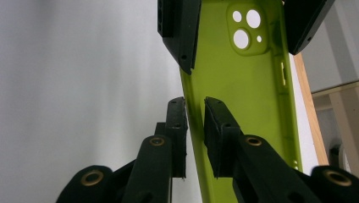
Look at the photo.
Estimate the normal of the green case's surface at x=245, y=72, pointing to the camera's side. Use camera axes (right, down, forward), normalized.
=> (0.32, 0.02, -0.95)
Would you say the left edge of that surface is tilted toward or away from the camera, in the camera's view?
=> Toward.
